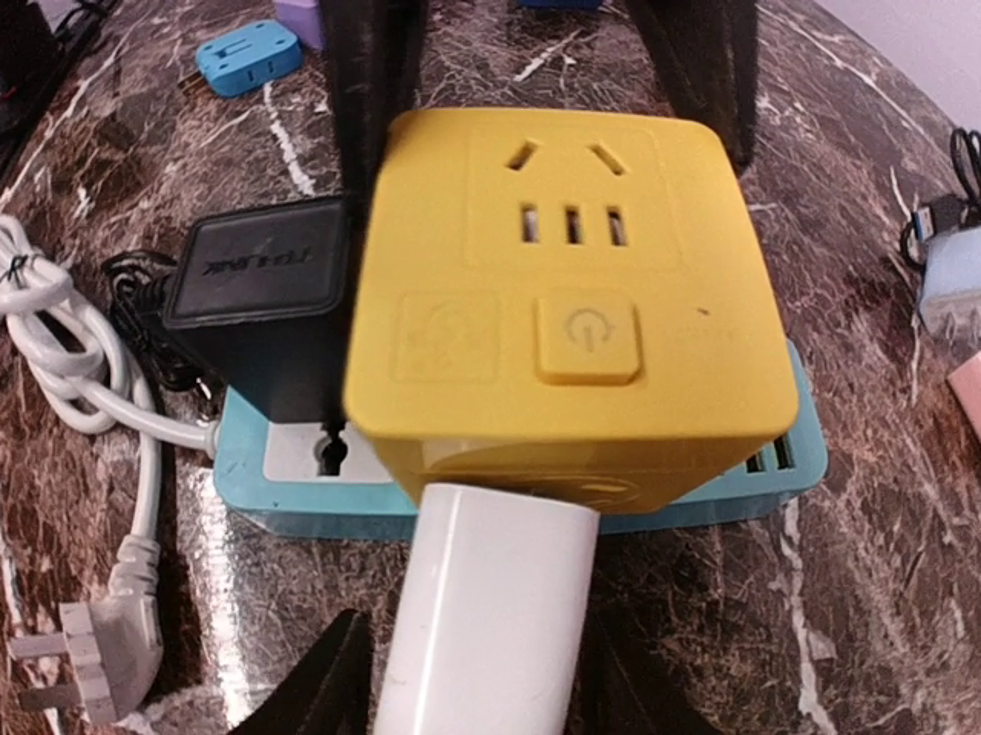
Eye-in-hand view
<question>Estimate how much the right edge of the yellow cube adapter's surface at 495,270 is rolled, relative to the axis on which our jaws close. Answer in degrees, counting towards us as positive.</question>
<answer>0</answer>
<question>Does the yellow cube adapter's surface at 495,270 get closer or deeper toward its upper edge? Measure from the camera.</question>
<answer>deeper</answer>
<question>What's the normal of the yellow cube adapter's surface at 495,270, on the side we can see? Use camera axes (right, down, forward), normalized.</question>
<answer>x=0.01, y=-0.41, z=-0.91</answer>
